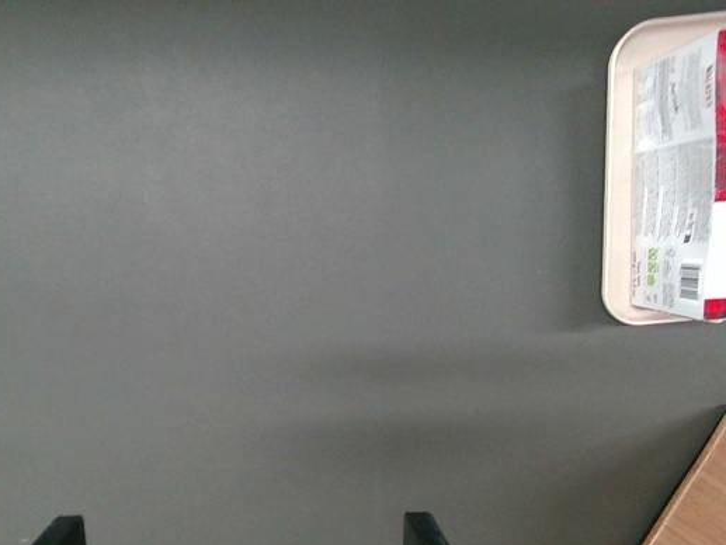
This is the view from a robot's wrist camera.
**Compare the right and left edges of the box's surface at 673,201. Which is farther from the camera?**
Left.

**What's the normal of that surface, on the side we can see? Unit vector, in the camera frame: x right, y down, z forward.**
[-0.99, 0.09, -0.10]

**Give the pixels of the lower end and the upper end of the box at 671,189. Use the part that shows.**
673,320 and 670,45

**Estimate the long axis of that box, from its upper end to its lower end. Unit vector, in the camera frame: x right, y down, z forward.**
[0.09, 1.00, 0.00]

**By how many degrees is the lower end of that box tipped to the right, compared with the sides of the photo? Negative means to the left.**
1

